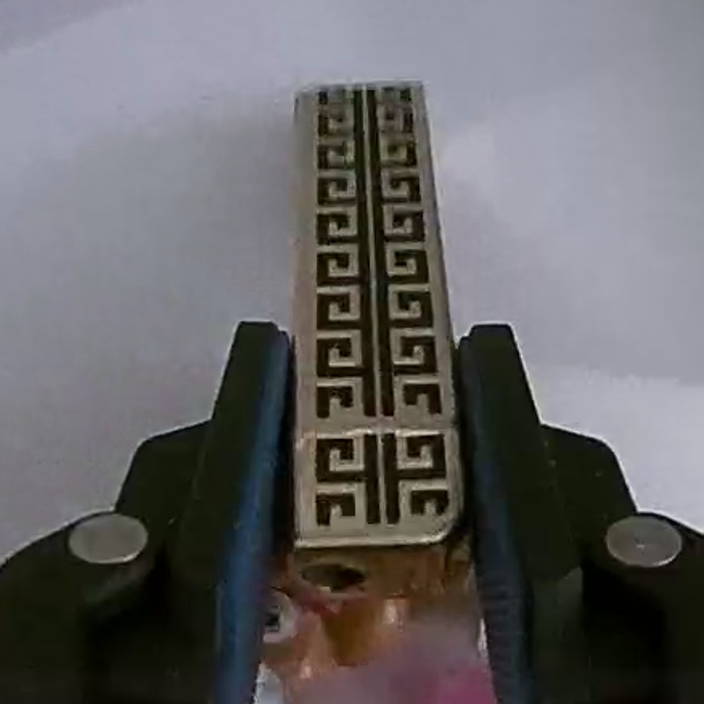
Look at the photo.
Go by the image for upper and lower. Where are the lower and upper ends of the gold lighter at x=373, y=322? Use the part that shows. x=379, y=560 and x=367, y=83
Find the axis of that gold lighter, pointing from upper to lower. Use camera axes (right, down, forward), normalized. (0.00, 0.79, -0.62)
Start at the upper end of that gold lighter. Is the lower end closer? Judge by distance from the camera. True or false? true
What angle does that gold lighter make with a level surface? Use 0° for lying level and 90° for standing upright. 30 degrees
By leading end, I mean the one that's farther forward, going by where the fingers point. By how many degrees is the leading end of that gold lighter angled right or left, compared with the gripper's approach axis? 1 degree left
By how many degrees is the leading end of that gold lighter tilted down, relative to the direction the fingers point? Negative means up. -22
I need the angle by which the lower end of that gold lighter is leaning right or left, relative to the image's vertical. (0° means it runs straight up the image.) 1 degree right
